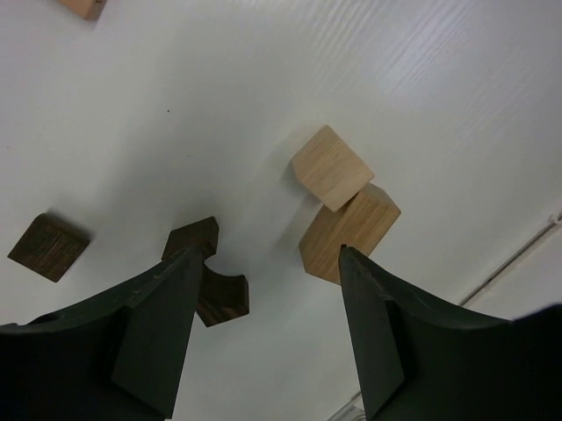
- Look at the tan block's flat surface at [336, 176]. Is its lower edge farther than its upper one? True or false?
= True
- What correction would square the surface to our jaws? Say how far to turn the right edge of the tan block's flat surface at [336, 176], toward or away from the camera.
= Turn it toward the camera by 5 degrees
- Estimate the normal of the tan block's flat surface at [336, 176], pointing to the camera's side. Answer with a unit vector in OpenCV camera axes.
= (0.08, 0.44, -0.89)
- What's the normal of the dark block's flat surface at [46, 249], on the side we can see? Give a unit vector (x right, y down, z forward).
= (0.08, 0.44, -0.90)
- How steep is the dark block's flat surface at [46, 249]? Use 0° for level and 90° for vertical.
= 2 degrees
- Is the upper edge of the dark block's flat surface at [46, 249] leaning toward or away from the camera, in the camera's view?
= Toward the camera
